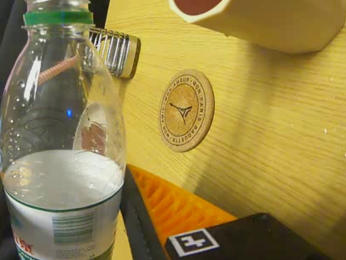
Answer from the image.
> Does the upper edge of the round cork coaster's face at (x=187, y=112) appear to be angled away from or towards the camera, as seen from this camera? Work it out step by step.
Normal (right, down, forward): [-0.78, -0.12, -0.62]
Result: Away from the camera.
